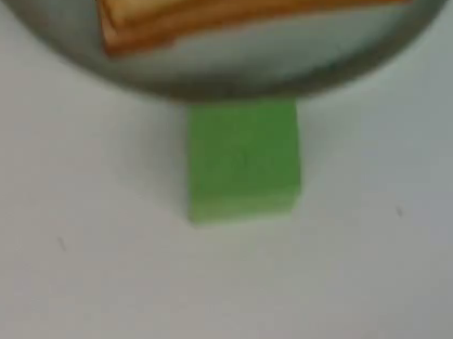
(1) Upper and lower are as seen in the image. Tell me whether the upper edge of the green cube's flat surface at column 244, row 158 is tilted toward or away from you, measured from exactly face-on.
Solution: Away from me.
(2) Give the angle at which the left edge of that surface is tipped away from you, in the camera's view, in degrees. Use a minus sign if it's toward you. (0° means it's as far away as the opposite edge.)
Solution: -6
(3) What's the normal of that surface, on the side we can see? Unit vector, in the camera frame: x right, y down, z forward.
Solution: [0.08, -0.24, -0.97]
